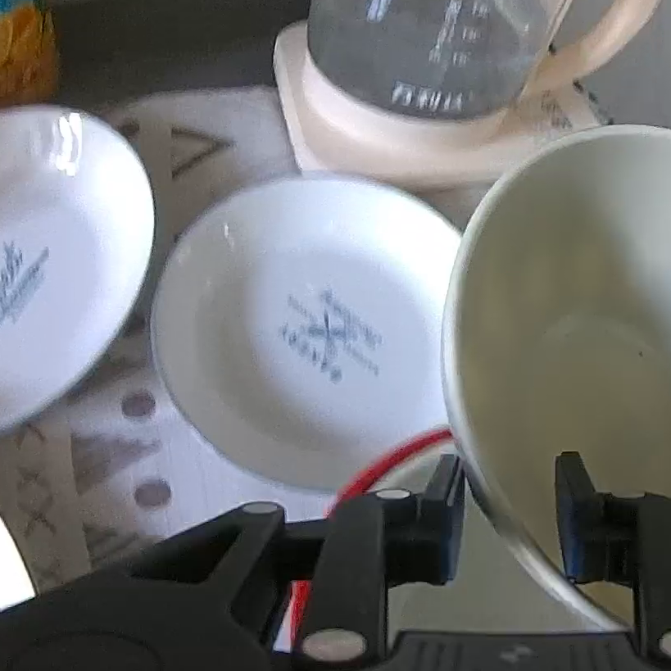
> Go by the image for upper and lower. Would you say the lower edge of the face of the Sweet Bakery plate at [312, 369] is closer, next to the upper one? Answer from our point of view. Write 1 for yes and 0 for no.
1
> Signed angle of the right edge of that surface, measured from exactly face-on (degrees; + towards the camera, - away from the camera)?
-4
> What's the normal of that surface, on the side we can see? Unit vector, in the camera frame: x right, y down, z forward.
[0.10, -0.45, -0.89]
